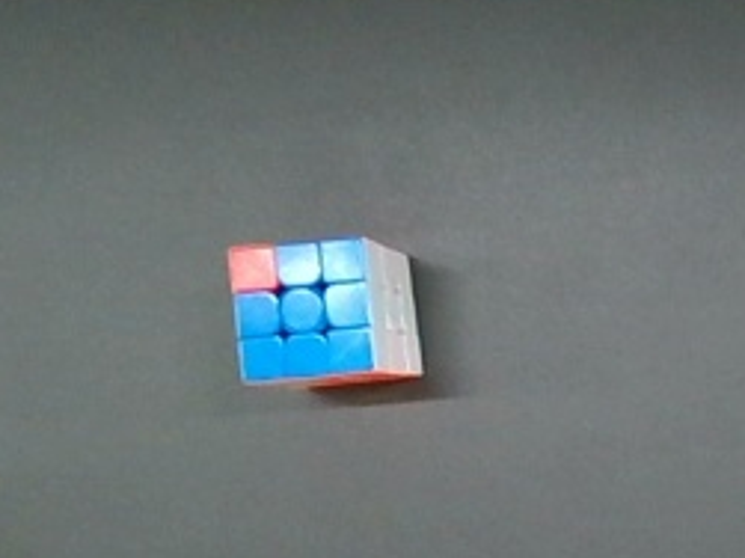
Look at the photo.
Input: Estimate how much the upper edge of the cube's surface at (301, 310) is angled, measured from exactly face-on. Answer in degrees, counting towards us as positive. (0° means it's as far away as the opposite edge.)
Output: -5
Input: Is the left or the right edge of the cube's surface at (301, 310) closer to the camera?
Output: the right edge
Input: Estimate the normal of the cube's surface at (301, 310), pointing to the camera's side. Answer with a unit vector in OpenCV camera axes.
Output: x=-0.35, y=-0.11, z=-0.93
